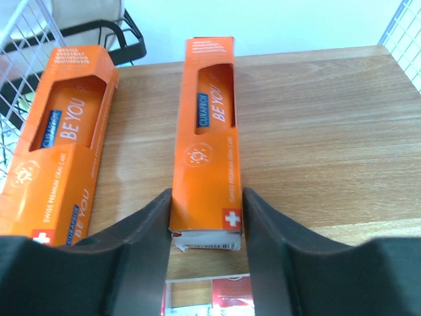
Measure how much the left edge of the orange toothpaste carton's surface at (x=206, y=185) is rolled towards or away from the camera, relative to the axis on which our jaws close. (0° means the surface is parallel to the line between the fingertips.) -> away by 1 deg
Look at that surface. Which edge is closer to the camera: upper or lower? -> lower
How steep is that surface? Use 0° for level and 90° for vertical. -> 2 deg
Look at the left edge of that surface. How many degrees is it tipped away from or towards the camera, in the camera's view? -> away by 2 deg
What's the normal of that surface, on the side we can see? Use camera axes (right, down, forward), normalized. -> x=-0.02, y=-0.52, z=-0.85
